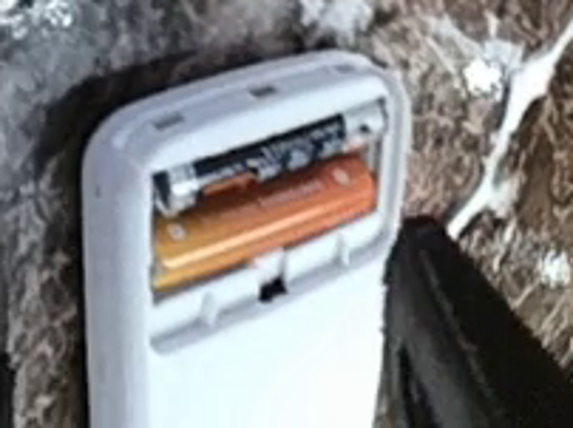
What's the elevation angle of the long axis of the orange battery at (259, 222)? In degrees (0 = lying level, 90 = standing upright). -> 1 degree
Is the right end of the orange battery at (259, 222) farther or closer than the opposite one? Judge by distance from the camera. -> farther
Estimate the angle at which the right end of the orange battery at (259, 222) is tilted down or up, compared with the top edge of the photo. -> up by 20 degrees
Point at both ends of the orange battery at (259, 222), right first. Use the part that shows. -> (374, 177) and (143, 261)
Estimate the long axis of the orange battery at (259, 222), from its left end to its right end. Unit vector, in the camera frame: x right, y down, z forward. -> (0.76, -0.29, 0.59)
